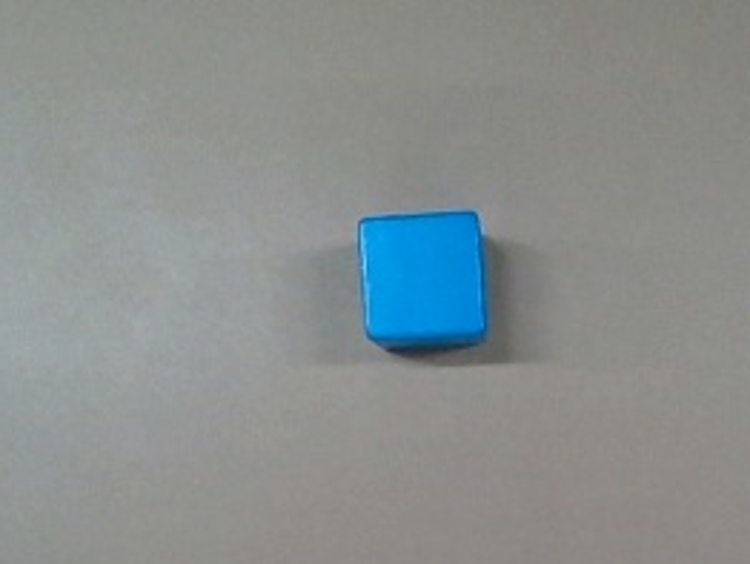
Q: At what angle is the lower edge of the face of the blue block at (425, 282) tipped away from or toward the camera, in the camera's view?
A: Toward by 7 degrees.
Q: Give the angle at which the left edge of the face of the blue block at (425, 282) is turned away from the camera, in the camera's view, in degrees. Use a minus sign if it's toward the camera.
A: 1
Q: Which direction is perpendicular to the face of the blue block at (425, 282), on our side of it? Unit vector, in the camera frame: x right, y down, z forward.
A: [-0.07, -0.11, -0.99]
